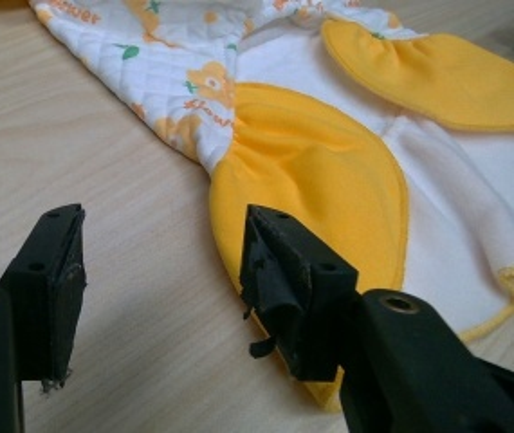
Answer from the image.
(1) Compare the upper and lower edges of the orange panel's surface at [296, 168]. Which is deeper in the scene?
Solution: upper
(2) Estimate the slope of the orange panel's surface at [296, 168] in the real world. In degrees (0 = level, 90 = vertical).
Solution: 5 degrees
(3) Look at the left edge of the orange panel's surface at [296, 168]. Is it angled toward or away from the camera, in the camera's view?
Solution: toward
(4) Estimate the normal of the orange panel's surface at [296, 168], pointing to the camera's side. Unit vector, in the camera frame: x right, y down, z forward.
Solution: x=0.27, y=-0.53, z=-0.80
